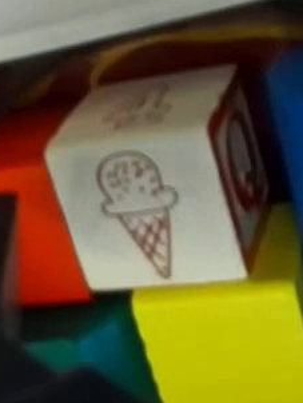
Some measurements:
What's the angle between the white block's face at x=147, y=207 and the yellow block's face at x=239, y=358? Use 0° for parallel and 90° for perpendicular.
1°
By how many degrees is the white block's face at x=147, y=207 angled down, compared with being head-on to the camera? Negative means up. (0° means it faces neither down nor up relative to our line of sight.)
23
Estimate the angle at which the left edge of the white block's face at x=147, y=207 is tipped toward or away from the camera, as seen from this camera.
12° away from the camera
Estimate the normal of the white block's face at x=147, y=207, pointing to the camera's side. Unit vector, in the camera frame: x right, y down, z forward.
[-0.18, 0.37, -0.91]
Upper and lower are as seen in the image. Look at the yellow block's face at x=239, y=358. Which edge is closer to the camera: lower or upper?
The upper edge
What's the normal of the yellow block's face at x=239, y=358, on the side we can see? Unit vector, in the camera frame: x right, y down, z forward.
[-0.19, 0.38, -0.90]
